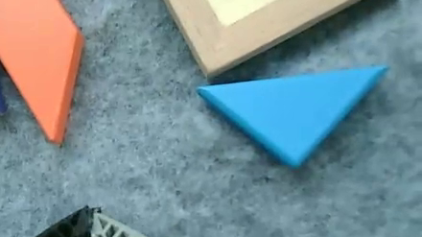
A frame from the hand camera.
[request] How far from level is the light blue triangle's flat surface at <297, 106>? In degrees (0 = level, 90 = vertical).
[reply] 2 degrees
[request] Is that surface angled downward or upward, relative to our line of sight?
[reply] up
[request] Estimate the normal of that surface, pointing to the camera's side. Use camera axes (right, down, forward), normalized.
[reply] x=-0.01, y=-0.15, z=-0.99
